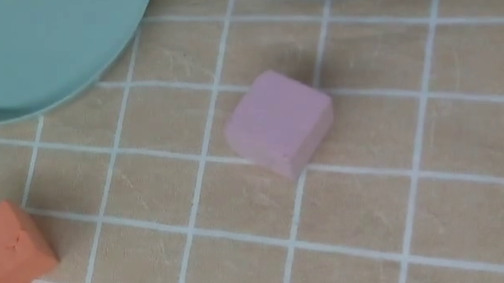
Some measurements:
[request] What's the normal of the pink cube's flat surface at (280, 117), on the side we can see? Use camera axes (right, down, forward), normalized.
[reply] x=-0.13, y=-0.31, z=-0.94
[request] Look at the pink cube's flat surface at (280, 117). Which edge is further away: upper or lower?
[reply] Upper.
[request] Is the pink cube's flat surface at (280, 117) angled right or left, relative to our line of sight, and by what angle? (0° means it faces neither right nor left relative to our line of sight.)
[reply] 6 deg left.
